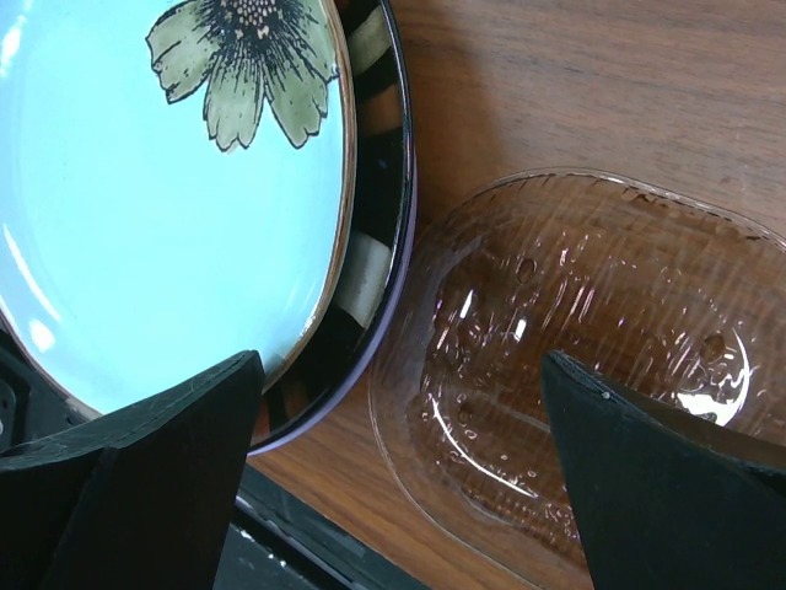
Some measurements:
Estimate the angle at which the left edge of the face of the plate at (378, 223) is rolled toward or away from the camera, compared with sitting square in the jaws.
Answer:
18° away.
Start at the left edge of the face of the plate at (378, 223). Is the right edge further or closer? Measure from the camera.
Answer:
Closer.
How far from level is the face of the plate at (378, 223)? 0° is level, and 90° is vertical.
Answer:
7°.
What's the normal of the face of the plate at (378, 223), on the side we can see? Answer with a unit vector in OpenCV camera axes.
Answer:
x=-0.33, y=0.17, z=-0.93
